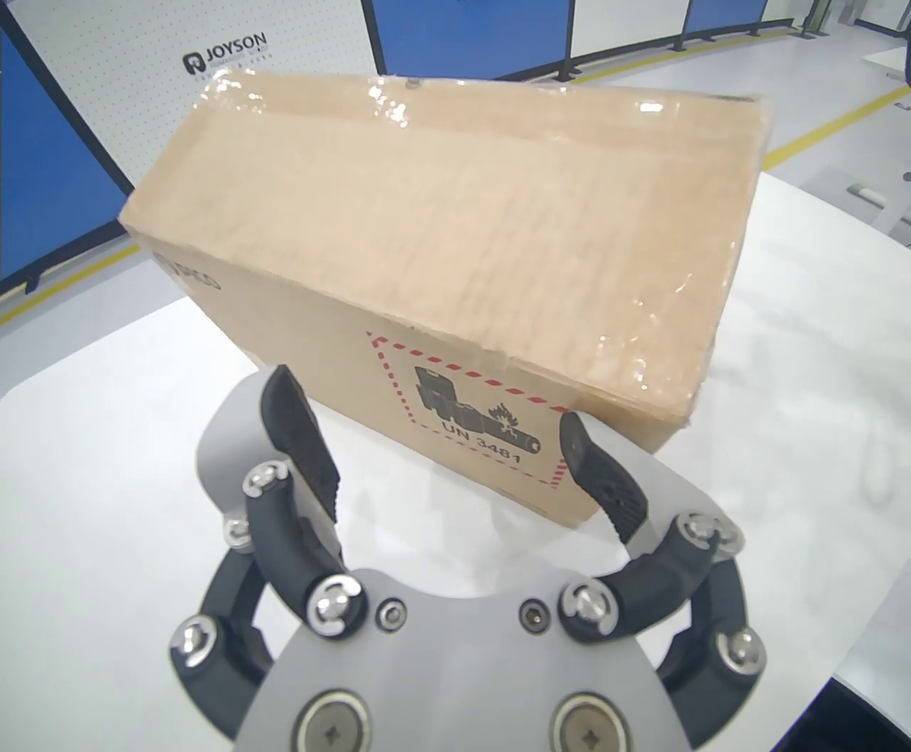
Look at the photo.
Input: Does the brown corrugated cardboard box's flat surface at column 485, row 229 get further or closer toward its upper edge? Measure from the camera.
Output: further
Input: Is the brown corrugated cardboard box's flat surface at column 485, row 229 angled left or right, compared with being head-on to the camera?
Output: left
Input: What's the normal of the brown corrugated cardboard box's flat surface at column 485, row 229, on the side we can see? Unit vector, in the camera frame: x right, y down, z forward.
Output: x=-0.23, y=-0.24, z=-0.94
